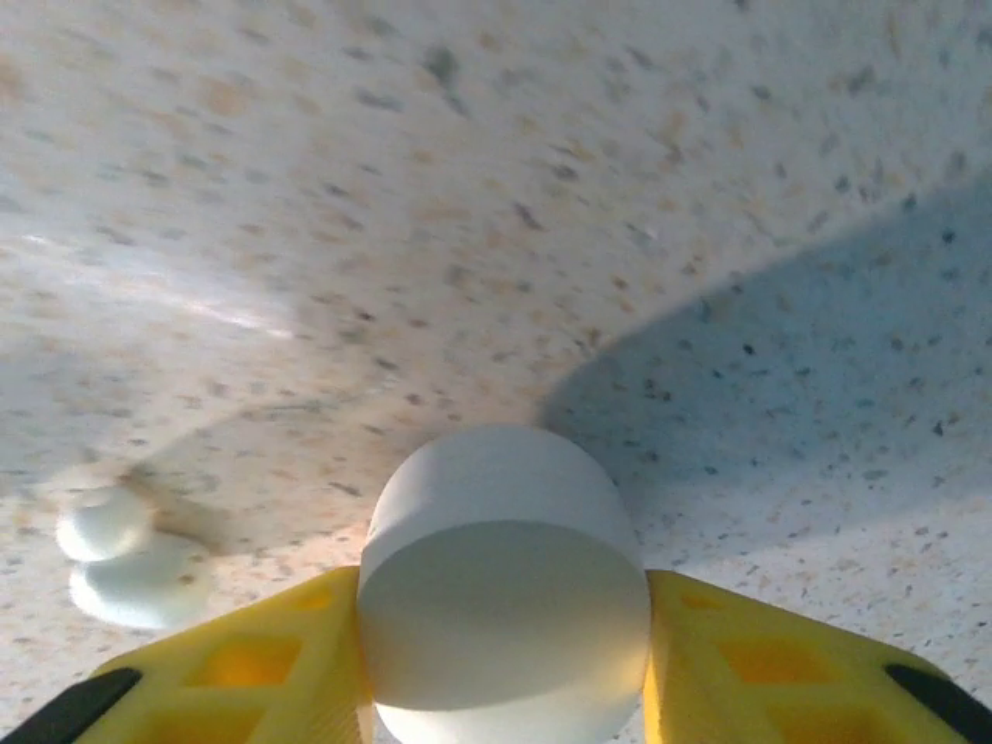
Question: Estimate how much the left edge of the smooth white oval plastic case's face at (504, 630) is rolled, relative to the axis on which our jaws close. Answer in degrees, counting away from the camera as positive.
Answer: -2

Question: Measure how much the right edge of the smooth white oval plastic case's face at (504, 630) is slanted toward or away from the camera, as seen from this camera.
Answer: away from the camera by 3°

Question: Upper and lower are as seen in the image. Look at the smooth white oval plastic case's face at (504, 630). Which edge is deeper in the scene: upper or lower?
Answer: the lower edge

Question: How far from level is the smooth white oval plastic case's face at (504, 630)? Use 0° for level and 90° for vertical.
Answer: 12°

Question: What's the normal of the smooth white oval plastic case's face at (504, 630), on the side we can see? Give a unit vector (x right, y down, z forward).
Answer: x=0.03, y=0.32, z=-0.95

